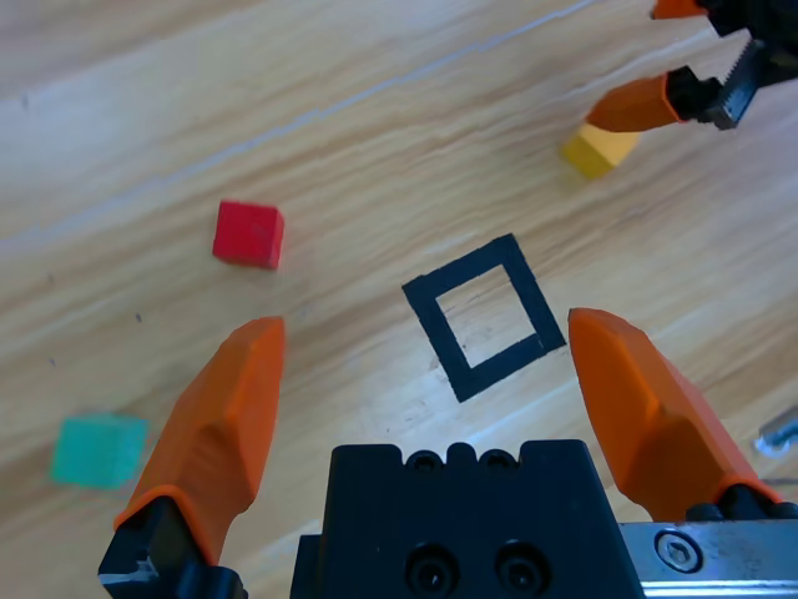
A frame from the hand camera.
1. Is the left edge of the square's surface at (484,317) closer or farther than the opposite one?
closer
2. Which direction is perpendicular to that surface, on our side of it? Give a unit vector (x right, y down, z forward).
(0.11, -0.09, -0.99)
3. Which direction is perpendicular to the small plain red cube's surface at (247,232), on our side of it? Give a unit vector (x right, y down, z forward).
(0.07, -0.07, -1.00)
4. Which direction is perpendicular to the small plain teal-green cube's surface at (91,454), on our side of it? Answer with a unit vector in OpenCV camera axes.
(0.12, -0.11, -0.99)
